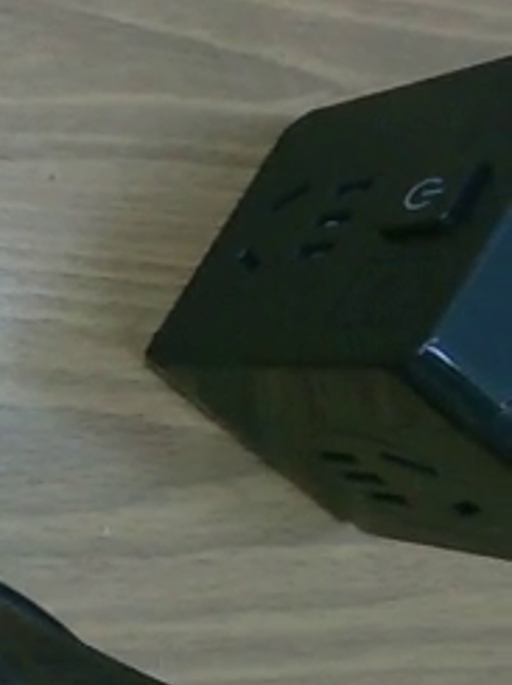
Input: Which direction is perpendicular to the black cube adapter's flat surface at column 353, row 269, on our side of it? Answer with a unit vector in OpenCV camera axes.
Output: [-0.62, -0.56, -0.54]
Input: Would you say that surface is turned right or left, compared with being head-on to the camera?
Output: Left
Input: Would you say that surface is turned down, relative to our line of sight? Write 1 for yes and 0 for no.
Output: 0
